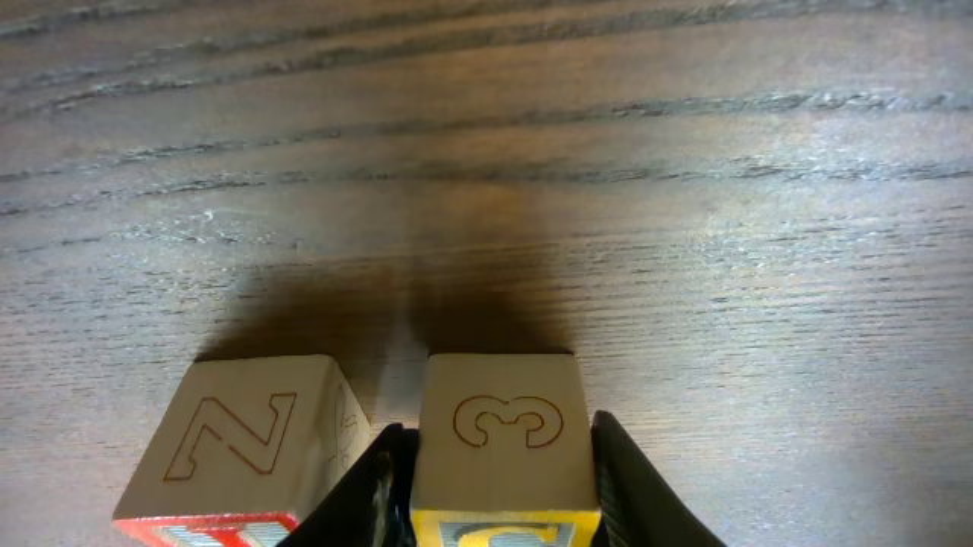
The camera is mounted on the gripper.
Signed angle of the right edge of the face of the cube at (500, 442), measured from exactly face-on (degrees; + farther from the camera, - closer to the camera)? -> 2
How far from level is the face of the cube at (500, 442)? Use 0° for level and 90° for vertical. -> 88°
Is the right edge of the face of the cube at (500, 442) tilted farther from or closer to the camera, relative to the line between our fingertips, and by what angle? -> 0°
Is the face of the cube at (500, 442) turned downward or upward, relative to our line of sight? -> up
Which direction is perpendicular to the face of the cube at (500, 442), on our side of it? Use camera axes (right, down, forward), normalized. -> [0.00, -0.70, -0.72]
